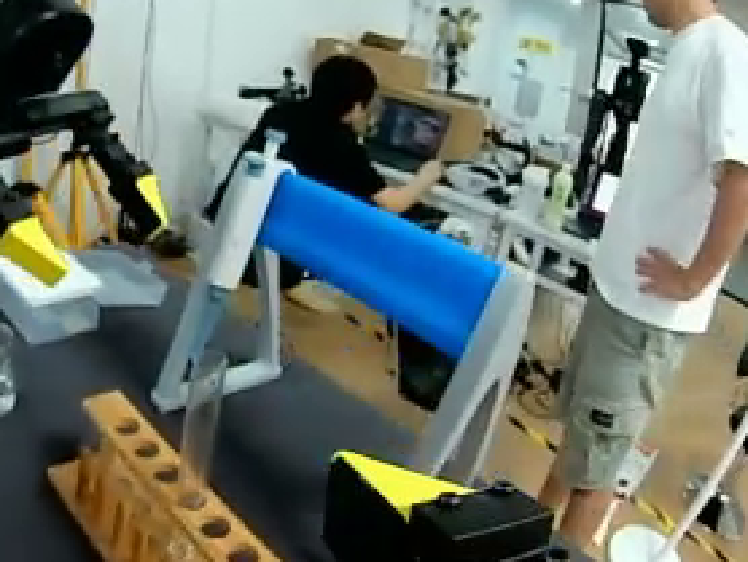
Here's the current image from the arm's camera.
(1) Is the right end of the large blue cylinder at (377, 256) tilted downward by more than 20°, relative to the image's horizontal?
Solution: yes
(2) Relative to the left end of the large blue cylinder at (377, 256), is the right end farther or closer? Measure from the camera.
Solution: closer
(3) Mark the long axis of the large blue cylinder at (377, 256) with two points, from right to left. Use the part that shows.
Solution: (481, 314) and (269, 201)
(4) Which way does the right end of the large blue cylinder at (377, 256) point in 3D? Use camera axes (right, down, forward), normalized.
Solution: (0.74, 0.41, -0.53)
